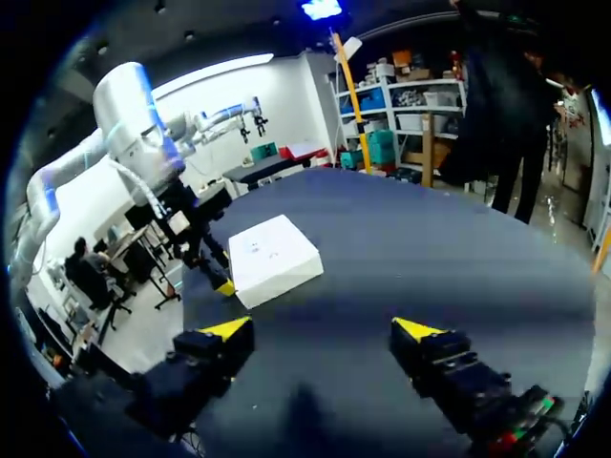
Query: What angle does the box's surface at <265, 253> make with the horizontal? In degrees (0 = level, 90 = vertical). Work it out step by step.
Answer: Normal (right, down, forward): [-0.26, -0.82, -0.50]
Up: [-0.26, -0.84, -0.48]
Result: 2°
